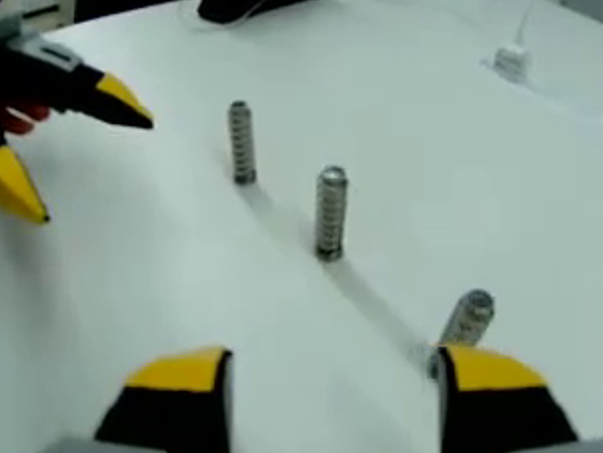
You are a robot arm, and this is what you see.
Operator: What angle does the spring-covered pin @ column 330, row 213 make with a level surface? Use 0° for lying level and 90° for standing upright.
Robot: 89°
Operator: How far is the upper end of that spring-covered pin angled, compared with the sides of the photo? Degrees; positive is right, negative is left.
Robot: 5
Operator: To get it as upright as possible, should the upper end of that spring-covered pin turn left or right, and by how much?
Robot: Turn it left by 1°
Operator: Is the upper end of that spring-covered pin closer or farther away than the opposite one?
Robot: Closer
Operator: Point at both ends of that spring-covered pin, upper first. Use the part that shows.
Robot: column 334, row 166 and column 326, row 259
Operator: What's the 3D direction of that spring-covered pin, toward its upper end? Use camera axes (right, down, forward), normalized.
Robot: [0.02, -0.71, -0.70]
